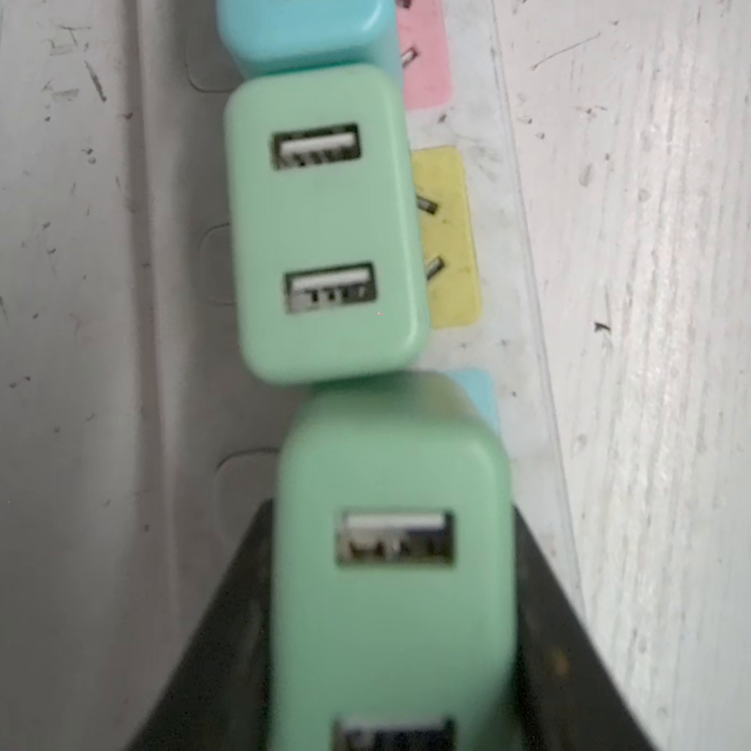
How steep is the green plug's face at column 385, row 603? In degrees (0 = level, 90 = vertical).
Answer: 0 degrees
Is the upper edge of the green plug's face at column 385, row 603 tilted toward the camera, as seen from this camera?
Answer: yes
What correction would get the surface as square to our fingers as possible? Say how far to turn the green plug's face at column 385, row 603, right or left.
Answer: turn it 3 degrees right
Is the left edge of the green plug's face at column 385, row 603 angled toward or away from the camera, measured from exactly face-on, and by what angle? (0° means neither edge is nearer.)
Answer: 2 degrees away
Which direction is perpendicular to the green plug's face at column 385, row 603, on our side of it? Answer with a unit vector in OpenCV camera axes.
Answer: x=-0.04, y=0.13, z=-0.99
